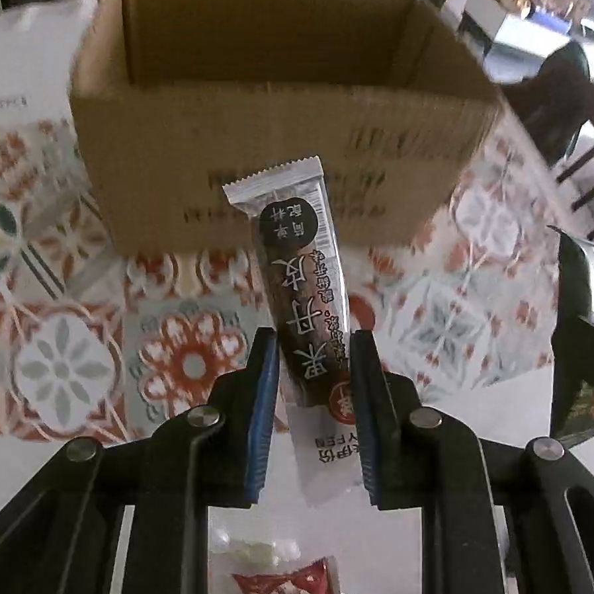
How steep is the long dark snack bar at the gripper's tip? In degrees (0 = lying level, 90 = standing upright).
29°
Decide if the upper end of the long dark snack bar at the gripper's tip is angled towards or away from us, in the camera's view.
towards us
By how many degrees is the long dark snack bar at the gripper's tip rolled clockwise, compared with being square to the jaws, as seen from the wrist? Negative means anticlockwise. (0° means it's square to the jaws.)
-9
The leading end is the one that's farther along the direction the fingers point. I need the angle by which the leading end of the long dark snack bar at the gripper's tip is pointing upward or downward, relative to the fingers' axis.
upward by 74°
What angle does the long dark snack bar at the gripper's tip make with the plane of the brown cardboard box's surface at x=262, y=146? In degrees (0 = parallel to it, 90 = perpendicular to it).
63°
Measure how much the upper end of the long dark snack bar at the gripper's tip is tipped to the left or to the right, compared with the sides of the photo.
to the left by 9°
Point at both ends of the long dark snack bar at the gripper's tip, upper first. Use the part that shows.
x=285, y=161 and x=337, y=499
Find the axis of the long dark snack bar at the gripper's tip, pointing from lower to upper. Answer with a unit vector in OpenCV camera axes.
(-0.15, -0.98, -0.12)
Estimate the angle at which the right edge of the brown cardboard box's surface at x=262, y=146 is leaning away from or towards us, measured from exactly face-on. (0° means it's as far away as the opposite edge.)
away from us by 8°
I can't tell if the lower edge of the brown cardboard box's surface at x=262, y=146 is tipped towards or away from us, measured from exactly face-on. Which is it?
away from us
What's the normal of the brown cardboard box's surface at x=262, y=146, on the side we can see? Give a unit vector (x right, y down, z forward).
(0.15, 0.92, -0.35)
